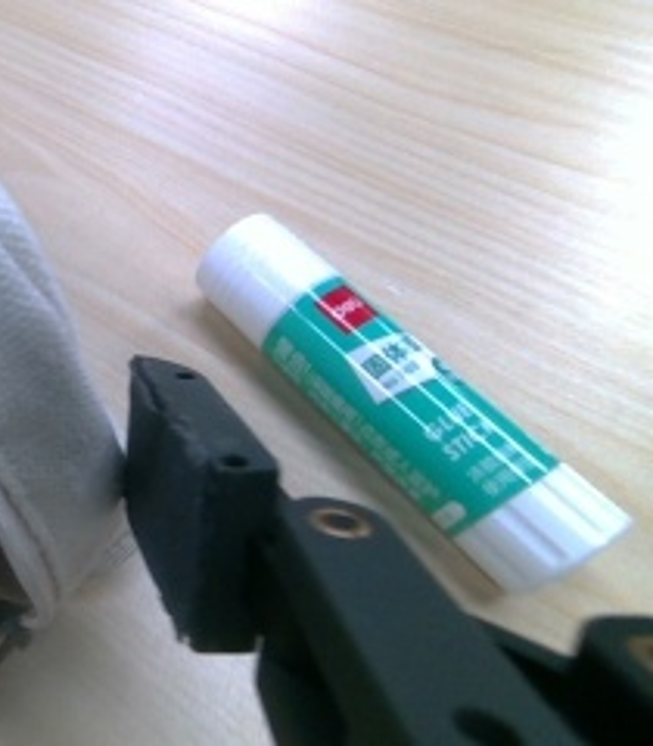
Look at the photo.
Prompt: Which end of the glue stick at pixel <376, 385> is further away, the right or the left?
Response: Left

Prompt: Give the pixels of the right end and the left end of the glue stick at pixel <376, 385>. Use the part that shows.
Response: <580, 563> and <216, 243>

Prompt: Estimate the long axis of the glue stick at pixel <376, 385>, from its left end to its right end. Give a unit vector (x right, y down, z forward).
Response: (0.69, 0.70, -0.20)

